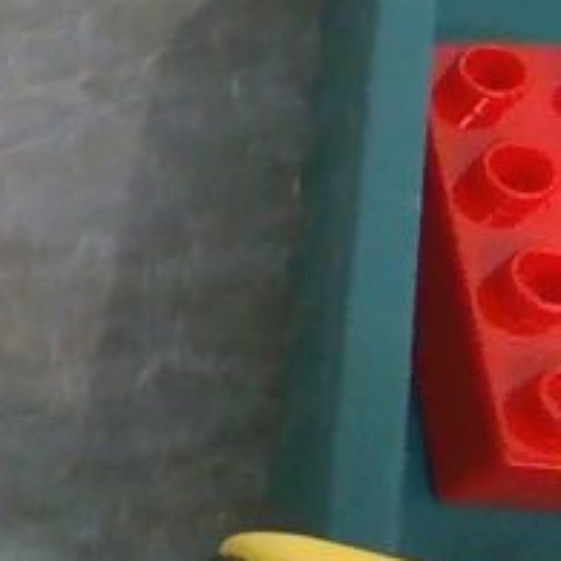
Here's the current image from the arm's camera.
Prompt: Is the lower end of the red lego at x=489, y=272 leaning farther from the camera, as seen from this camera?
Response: no

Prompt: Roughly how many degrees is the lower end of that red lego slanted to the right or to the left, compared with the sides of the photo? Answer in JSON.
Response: {"direction": "right", "degrees": 1}

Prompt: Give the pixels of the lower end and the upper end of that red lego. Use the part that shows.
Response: x=492, y=505 and x=486, y=44

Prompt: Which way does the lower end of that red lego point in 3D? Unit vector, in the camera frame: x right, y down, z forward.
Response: x=-0.07, y=0.92, z=-0.37

